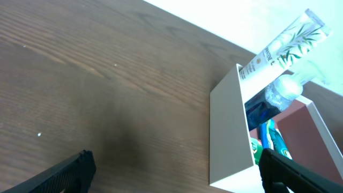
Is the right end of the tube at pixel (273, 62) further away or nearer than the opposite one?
nearer
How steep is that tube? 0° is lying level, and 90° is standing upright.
85 deg
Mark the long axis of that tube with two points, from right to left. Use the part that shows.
(321, 17) and (236, 95)
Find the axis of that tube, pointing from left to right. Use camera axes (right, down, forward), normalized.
[0.44, -0.62, -0.65]
